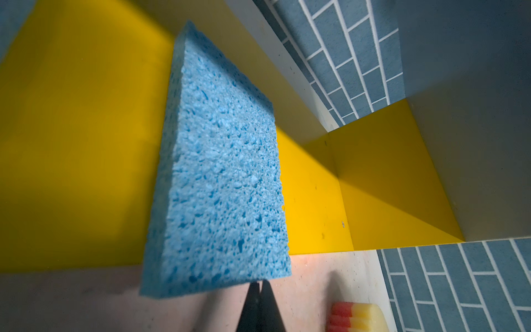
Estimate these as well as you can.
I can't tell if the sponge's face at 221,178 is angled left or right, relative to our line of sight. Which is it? right
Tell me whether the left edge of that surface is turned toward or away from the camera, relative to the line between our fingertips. toward
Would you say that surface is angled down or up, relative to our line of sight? up
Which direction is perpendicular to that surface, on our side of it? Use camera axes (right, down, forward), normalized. [0.76, -0.35, -0.54]
